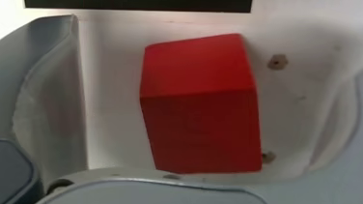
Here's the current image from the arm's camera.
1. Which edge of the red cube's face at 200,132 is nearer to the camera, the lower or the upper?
The upper edge.
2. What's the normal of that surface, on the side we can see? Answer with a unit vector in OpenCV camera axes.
(0.02, 0.58, -0.82)
